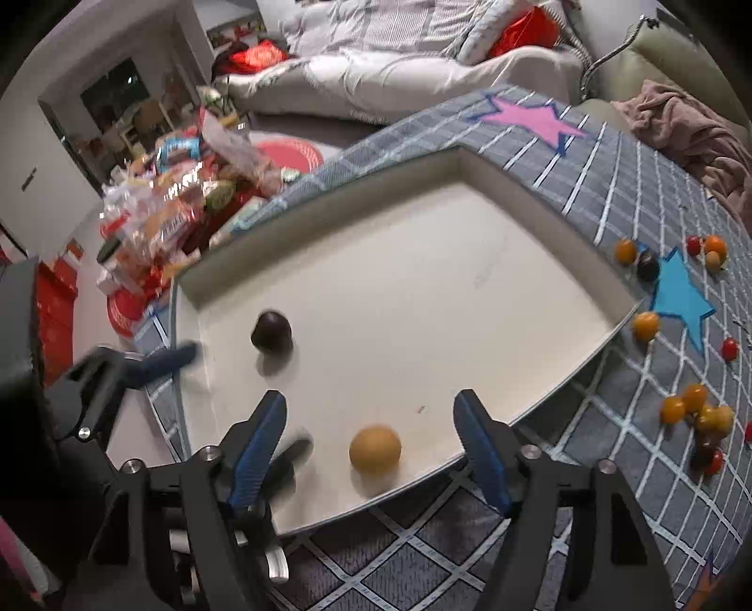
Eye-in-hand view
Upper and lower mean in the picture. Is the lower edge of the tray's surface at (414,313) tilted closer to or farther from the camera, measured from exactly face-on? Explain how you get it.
Normal (right, down, forward): x=-0.15, y=-0.52, z=-0.84
Result: closer to the camera
